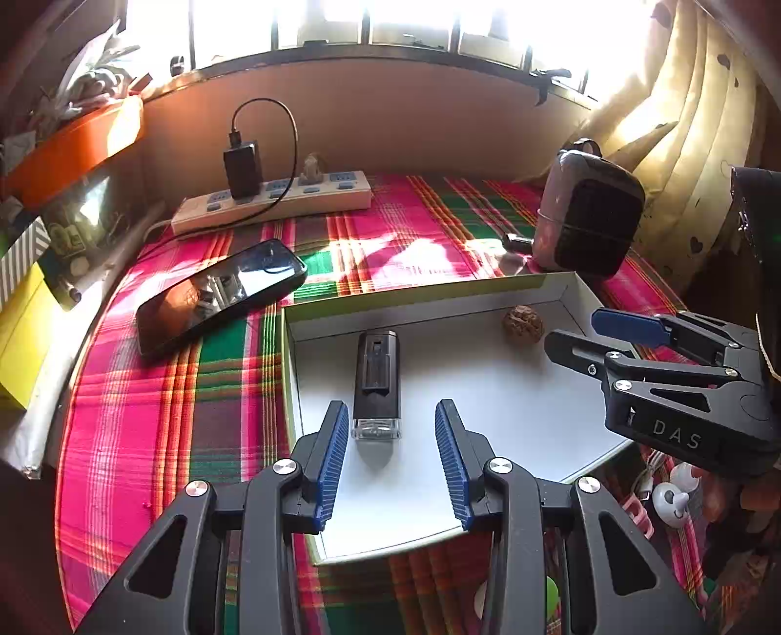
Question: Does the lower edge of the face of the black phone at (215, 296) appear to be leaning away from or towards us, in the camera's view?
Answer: Towards

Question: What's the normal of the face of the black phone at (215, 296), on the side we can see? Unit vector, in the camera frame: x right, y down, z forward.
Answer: [0.06, -0.68, -0.73]

